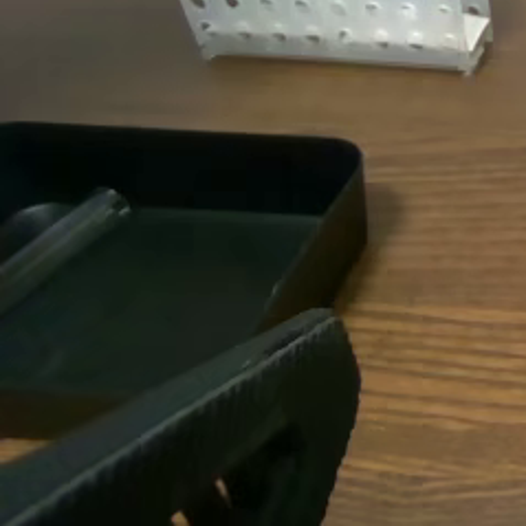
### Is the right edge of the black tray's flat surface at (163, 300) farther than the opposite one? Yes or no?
no

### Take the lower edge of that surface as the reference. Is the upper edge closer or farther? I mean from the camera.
farther

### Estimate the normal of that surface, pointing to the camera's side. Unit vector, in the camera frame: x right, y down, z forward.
x=-0.31, y=-0.70, z=-0.64

